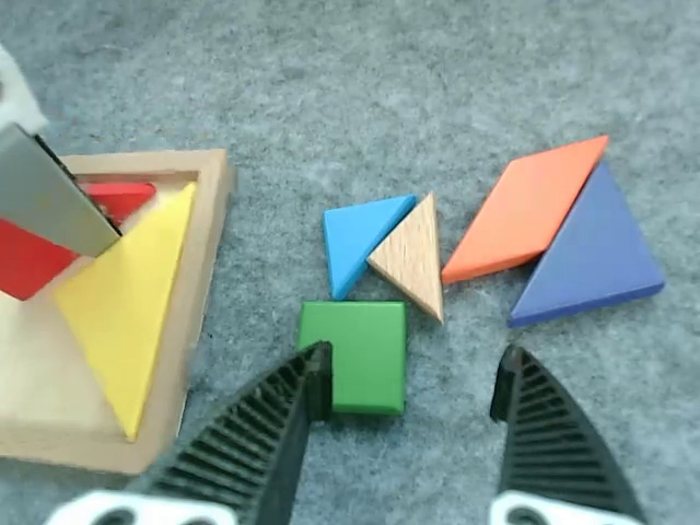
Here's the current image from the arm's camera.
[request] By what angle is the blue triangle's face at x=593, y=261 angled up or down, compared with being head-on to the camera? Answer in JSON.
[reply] {"direction": "up", "degrees": 24}
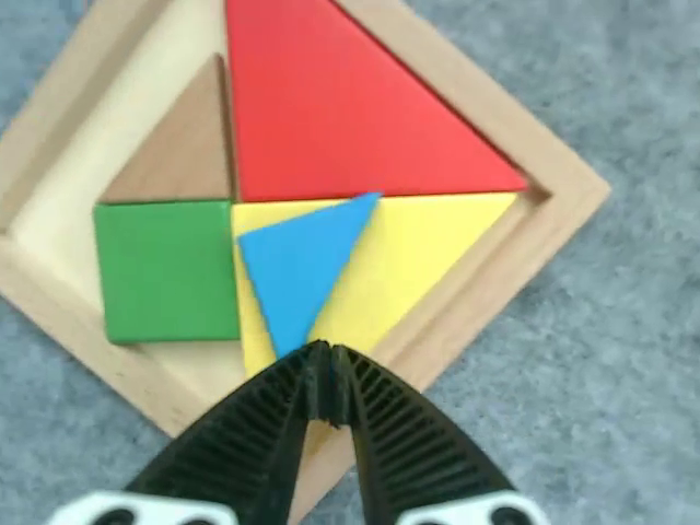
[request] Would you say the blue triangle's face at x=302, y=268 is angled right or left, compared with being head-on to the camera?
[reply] Left.
